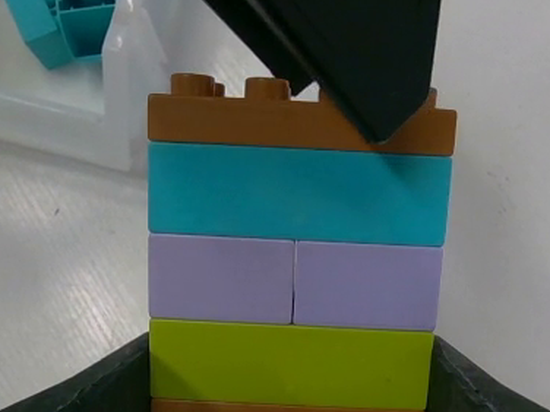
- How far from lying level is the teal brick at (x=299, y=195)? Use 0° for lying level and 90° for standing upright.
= 0 deg
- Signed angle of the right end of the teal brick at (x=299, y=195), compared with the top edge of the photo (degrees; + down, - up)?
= 4
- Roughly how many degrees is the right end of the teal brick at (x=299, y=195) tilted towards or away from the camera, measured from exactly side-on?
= towards by 1 deg
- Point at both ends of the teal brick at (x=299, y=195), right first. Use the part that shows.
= (x=448, y=207) and (x=148, y=184)
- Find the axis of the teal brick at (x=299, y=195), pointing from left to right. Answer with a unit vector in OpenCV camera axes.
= [1.00, 0.07, -0.06]
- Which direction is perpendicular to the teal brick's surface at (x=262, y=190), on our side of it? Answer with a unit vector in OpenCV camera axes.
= [-0.05, 0.07, -1.00]
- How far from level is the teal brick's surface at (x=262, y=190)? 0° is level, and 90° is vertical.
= 18 deg
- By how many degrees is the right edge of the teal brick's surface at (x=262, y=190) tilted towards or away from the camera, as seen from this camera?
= towards by 4 deg
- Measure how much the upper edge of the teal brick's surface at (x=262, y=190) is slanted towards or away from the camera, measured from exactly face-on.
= towards by 3 deg
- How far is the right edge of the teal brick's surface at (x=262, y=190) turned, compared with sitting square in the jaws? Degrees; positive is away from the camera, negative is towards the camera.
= 1
